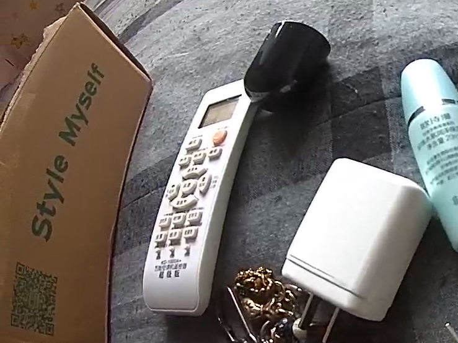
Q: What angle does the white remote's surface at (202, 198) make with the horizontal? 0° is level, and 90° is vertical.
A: 4 degrees
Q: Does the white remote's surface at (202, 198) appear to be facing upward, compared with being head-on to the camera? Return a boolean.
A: true
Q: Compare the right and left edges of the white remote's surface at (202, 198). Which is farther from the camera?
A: the left edge
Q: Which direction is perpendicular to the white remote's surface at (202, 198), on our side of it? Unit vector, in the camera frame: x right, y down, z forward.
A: [-0.59, -0.53, -0.62]
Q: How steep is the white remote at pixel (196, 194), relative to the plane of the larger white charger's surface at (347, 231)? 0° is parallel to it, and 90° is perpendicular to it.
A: 5 degrees
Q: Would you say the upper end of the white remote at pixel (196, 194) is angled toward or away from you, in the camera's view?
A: away from me
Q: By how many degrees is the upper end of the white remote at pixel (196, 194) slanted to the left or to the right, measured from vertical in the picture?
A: 15 degrees to the right
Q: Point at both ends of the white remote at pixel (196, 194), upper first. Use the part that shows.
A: (237, 79) and (175, 314)
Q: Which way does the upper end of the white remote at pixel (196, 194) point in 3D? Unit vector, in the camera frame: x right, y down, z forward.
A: [0.21, -0.84, 0.50]
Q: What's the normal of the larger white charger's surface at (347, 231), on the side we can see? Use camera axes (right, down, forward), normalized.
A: [-0.69, -0.43, -0.58]
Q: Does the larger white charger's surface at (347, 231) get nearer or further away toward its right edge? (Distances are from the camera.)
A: nearer
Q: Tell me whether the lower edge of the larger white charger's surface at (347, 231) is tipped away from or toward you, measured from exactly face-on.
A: toward me
